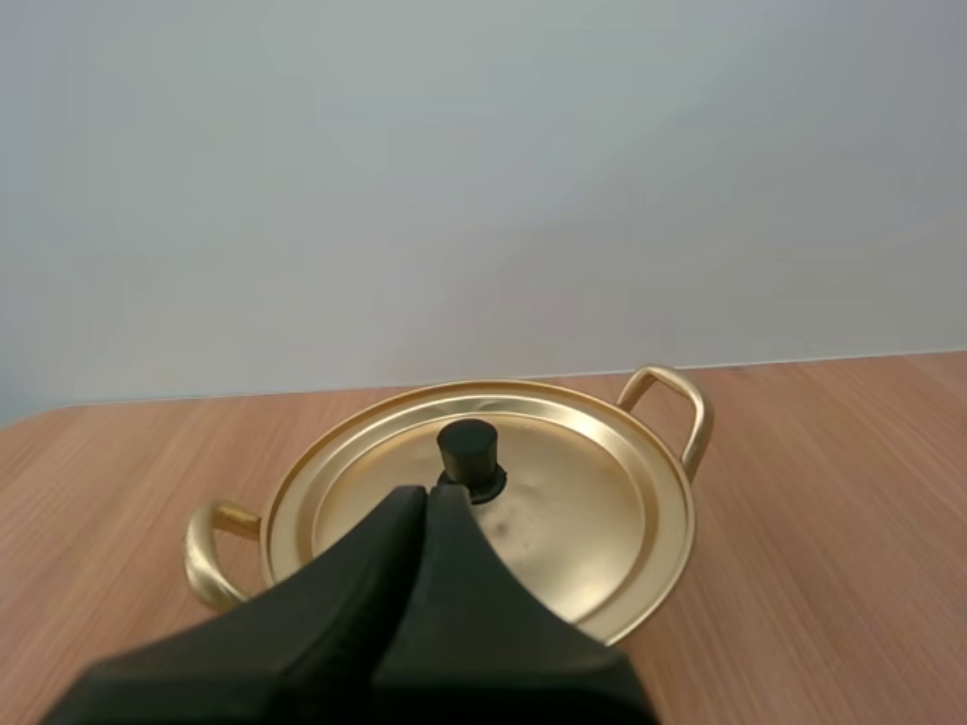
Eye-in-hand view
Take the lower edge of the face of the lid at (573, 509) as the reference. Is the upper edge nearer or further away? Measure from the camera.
further away
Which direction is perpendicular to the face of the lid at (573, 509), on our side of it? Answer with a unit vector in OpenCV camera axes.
(-0.06, -0.87, -0.49)
